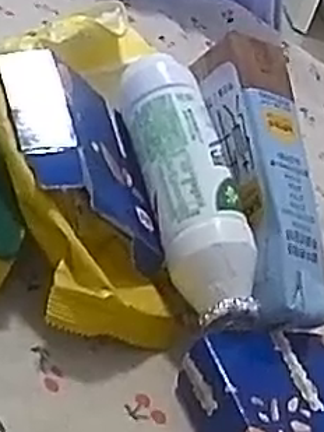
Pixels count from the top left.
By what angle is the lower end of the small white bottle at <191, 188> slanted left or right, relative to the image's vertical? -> 19 degrees right
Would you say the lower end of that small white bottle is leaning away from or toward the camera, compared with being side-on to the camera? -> Toward
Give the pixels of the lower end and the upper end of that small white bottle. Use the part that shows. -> <231, 323> and <141, 56>
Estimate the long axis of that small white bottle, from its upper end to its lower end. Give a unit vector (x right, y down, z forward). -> [0.27, 0.85, -0.44]
